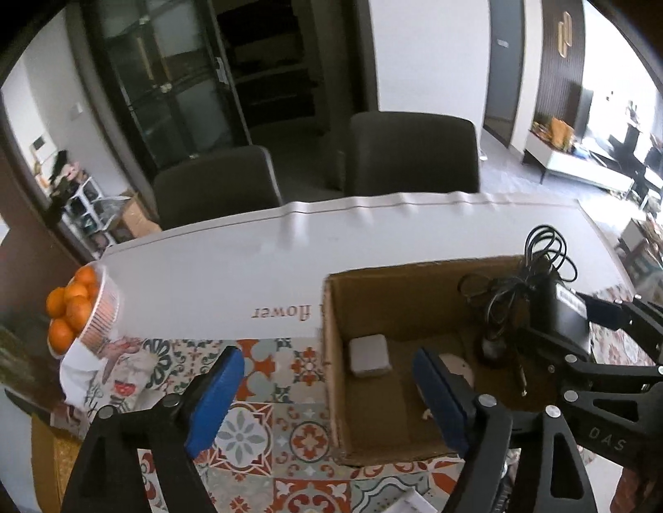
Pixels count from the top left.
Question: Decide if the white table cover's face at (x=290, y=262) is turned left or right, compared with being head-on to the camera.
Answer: left

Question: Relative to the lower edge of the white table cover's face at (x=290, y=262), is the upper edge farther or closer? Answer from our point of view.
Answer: farther

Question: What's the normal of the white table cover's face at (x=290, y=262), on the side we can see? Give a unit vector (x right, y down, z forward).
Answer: (-0.12, -0.65, -0.75)

